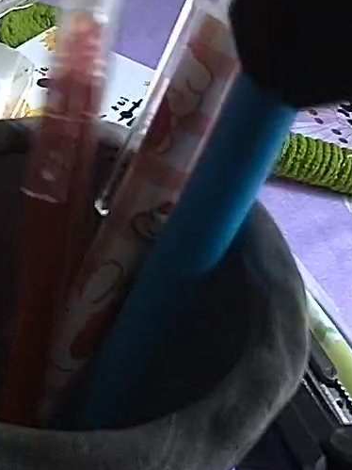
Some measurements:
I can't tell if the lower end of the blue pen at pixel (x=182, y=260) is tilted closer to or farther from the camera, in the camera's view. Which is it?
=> Farther from the camera
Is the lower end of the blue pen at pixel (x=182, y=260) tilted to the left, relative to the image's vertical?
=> Yep
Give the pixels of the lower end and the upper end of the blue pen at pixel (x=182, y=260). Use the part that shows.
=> (x=82, y=427) and (x=270, y=87)
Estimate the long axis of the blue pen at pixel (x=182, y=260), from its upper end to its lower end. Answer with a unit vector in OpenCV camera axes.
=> (-0.43, 0.81, 0.39)
